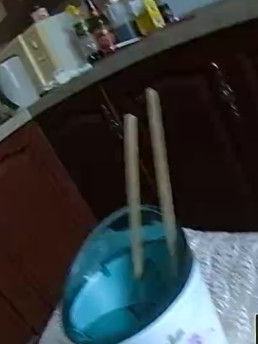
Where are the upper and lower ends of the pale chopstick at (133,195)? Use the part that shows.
(130,113) and (139,278)
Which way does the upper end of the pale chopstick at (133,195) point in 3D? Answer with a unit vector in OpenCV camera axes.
(-0.07, -1.00, 0.00)
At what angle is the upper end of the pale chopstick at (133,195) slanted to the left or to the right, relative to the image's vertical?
Left by 3 deg.
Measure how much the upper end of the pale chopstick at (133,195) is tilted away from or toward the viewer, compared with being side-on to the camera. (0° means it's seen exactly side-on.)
Toward by 3 deg.
